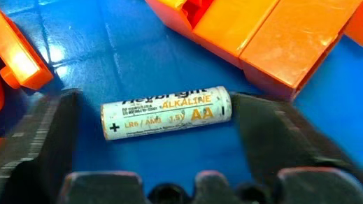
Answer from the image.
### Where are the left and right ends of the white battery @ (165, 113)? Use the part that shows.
(101, 123) and (231, 103)

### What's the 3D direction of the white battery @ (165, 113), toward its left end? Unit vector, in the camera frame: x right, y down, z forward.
x=-0.98, y=0.15, z=-0.13

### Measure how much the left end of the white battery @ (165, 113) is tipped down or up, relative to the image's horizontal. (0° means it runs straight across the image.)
9° down.

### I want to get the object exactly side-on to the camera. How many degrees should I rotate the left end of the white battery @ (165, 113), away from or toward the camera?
Turn it 4° away from the camera.

